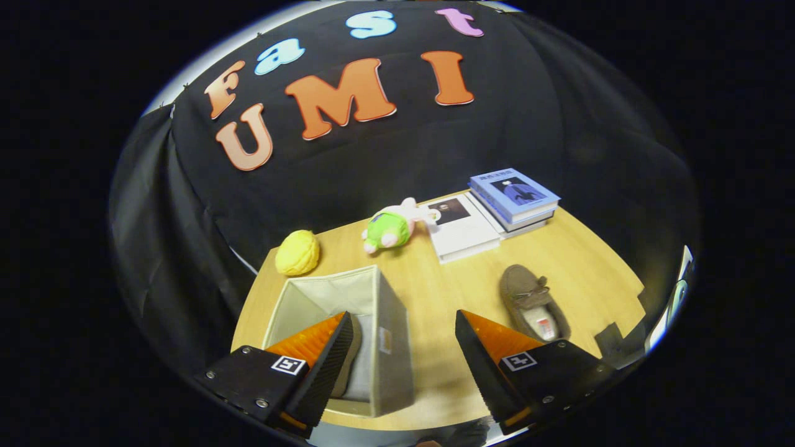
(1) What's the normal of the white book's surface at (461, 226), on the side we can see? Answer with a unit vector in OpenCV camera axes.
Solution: (-0.28, -0.78, -0.56)
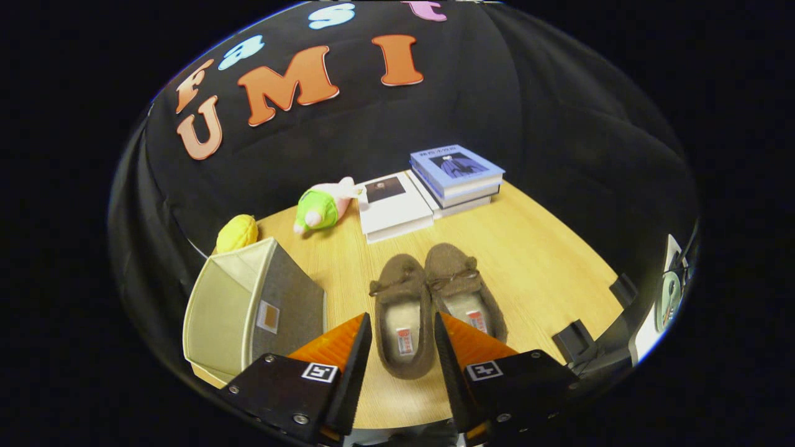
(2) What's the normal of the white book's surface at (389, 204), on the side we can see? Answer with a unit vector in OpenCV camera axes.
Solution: (-0.20, -0.74, -0.64)
